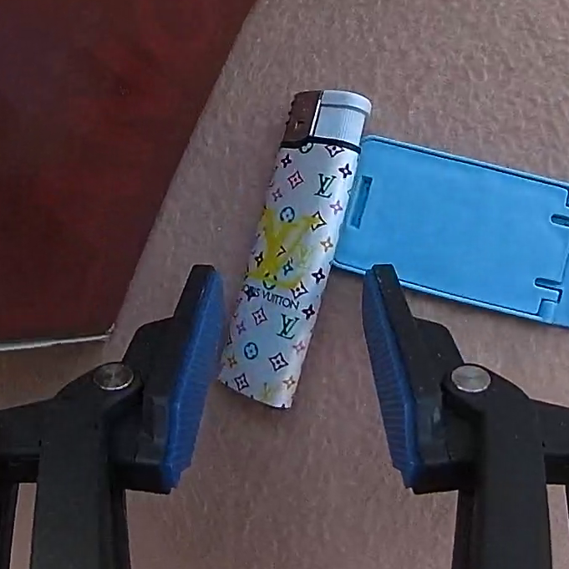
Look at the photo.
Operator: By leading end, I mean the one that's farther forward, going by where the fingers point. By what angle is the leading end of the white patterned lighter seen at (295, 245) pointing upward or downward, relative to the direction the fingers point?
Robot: 64° upward
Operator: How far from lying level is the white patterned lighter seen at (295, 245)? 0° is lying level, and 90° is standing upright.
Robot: 1°
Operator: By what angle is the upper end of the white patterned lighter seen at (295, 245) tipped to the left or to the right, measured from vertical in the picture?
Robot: 14° to the right
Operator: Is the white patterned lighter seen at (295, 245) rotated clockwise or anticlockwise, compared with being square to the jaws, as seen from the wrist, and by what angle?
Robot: 15° clockwise
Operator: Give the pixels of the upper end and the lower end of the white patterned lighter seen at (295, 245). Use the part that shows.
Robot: (333, 87) and (255, 401)
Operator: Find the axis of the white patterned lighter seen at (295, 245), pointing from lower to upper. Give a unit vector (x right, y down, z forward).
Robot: x=0.24, y=-0.97, z=-0.07
